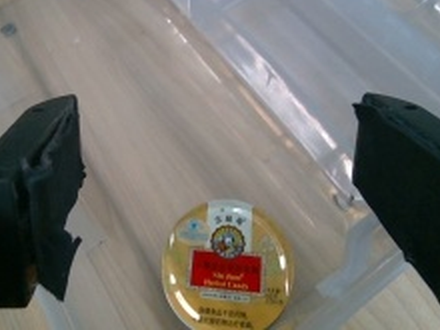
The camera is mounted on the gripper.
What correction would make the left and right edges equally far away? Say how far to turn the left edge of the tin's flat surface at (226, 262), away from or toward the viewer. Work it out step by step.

Normal (right, down, forward): [0.00, -0.33, -0.94]
Result: turn it away from the viewer by 1°

